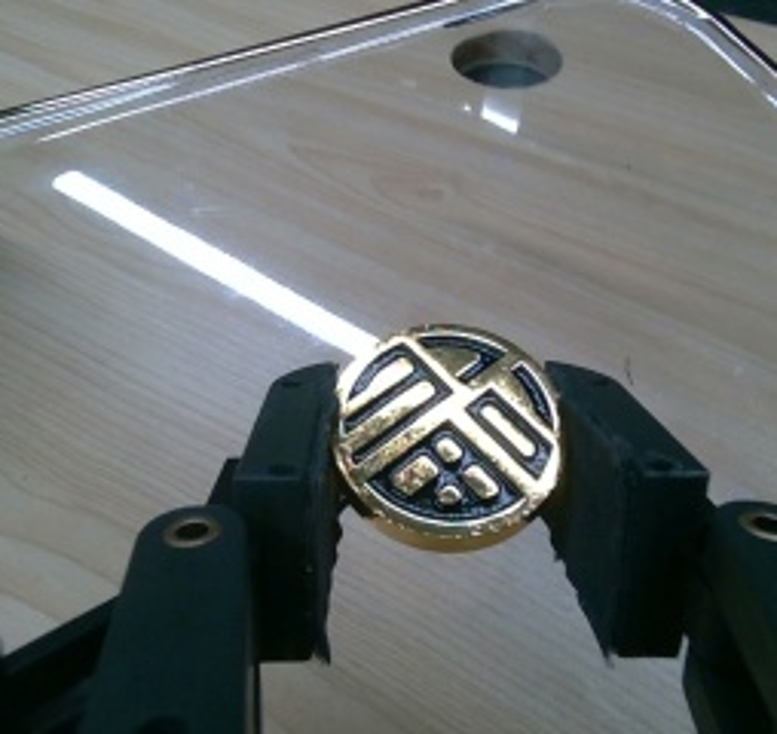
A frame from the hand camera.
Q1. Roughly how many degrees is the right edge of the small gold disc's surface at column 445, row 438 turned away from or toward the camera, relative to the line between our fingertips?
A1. 5 degrees toward the camera

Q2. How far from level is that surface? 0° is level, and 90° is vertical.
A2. 3 degrees

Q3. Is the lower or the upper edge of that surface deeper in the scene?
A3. the upper edge

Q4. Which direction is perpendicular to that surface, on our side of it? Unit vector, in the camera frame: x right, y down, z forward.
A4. x=-0.07, y=-0.56, z=-0.82

